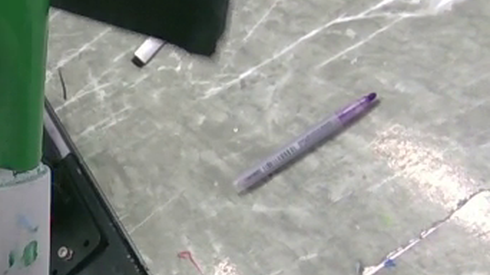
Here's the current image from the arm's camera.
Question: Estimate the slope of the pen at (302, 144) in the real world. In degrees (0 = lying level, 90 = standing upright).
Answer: 1 degree

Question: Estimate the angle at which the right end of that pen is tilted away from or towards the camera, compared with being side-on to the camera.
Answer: 2 degrees towards

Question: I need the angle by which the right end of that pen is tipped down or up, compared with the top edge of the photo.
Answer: 33 degrees up

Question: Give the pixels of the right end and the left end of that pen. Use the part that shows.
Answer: (376, 96) and (236, 188)

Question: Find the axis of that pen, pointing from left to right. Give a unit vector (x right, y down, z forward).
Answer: x=0.81, y=-0.58, z=-0.10

